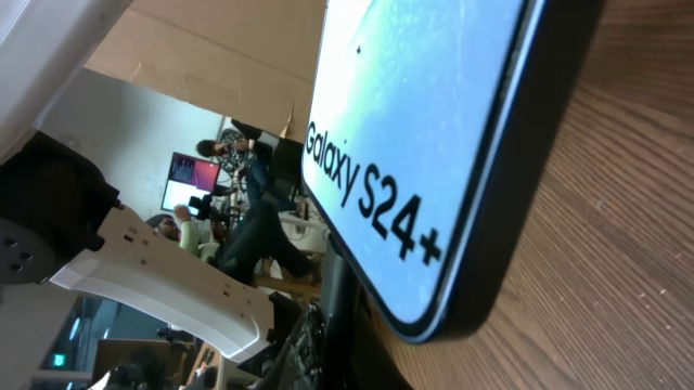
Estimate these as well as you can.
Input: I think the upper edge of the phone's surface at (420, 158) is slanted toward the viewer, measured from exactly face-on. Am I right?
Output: no
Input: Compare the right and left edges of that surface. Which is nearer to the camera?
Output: the right edge
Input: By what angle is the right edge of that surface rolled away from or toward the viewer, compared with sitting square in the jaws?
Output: toward the viewer by 67°
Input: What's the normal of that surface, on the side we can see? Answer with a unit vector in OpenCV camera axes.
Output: (-0.92, -0.10, -0.38)
